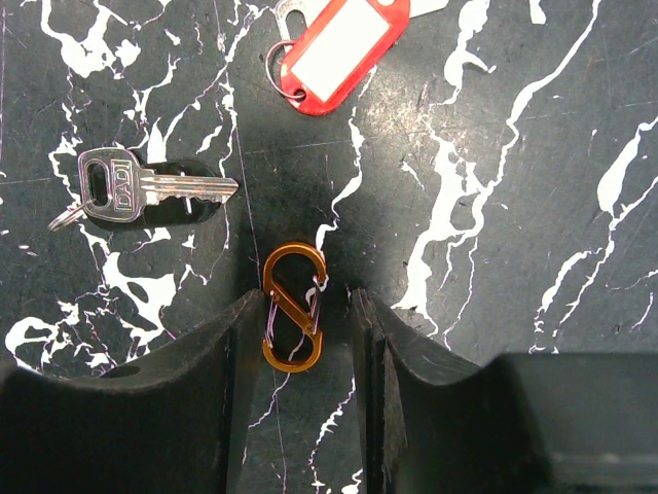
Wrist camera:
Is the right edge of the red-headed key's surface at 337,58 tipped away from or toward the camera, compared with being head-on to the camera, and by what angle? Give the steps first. Normal (right, down, forward): x=0.03, y=0.26, z=-0.96
Result: 3° away from the camera
